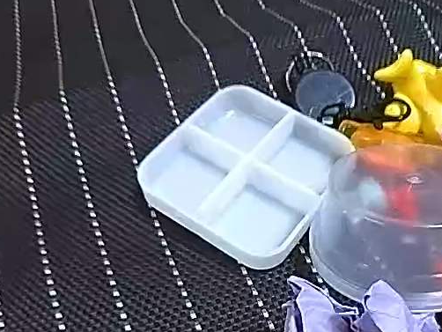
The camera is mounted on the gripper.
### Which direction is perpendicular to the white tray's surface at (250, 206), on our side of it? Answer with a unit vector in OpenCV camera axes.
[0.03, -0.55, -0.84]

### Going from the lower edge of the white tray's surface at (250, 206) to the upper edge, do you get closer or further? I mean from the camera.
further

